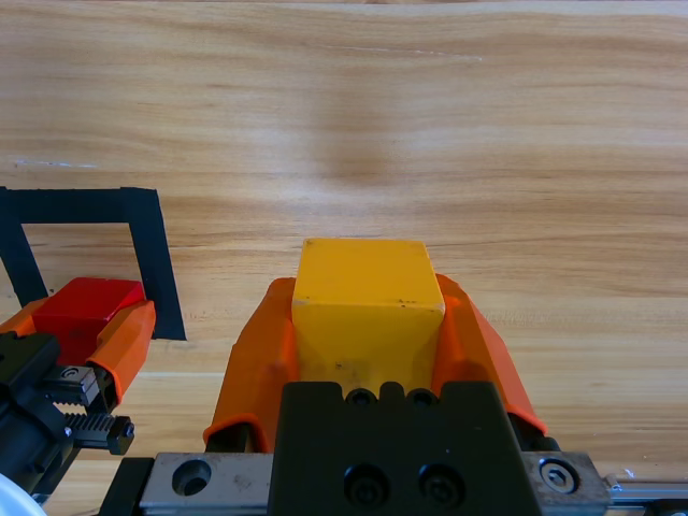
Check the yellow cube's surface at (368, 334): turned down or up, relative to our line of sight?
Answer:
Down.
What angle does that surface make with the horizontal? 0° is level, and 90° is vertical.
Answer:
3 degrees.
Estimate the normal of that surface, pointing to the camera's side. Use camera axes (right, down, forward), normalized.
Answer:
x=-0.02, y=0.49, z=-0.87
